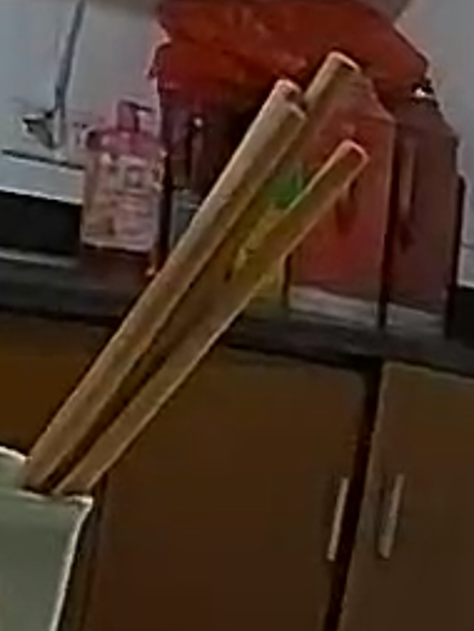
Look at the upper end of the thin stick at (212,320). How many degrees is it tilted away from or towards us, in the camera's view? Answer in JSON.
{"direction": "towards", "degrees": 5}
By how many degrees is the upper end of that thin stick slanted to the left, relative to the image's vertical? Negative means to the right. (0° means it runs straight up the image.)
-39
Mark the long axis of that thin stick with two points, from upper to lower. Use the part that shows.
(354,140) and (62,498)
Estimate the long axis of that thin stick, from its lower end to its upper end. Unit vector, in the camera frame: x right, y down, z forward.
x=0.65, y=-0.75, z=-0.08
